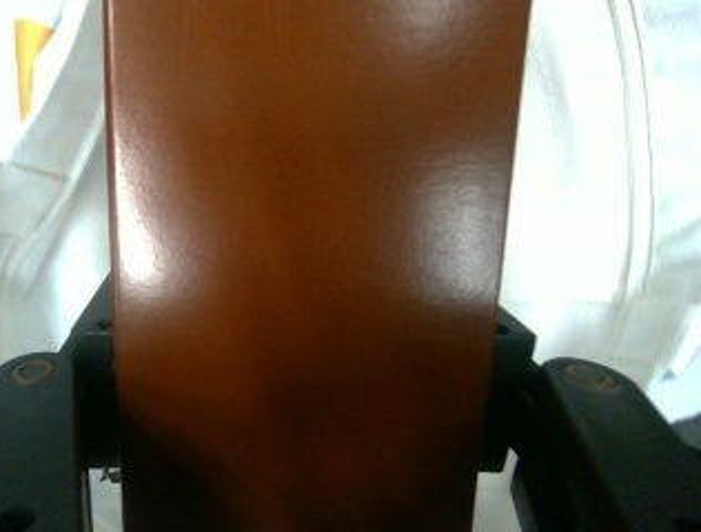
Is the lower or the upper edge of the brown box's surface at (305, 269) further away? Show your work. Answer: Normal (right, down, forward): (0.21, 0.17, -0.96)
Result: Lower.
